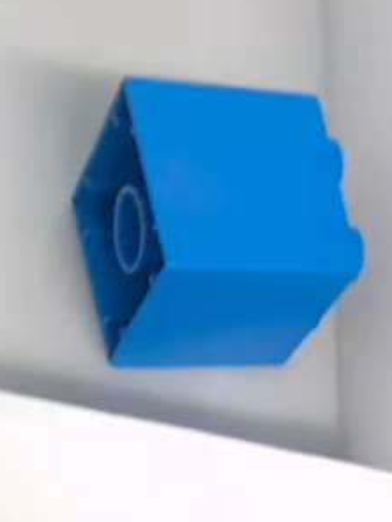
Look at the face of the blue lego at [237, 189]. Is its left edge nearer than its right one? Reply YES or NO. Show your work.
Normal (right, down, forward): (0.37, -0.50, -0.79)
Result: YES

